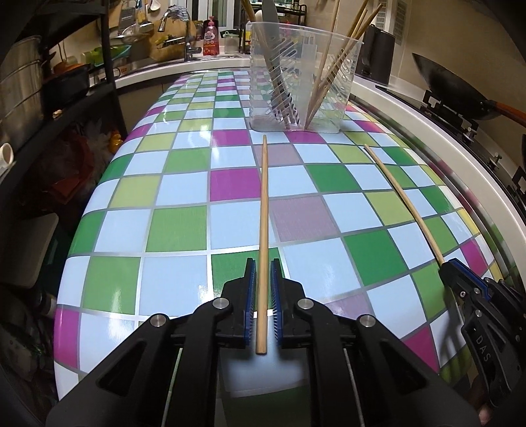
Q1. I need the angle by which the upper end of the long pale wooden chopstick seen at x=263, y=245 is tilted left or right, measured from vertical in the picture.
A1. 1° right

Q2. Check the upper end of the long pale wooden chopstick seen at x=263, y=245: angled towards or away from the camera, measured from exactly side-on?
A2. Away

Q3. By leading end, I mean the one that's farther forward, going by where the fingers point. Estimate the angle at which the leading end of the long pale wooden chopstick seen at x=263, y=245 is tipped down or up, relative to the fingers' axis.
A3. 31° up

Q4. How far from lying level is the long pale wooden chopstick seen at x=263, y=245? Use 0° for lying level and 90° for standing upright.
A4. 2°

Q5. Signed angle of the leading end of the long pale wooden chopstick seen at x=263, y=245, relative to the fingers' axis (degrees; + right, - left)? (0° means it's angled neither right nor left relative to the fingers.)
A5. 1

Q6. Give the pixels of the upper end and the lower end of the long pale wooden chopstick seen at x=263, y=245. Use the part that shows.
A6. x=265, y=135 and x=261, y=354

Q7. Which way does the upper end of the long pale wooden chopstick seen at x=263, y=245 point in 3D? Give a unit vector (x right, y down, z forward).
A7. (0.02, -0.72, 0.69)

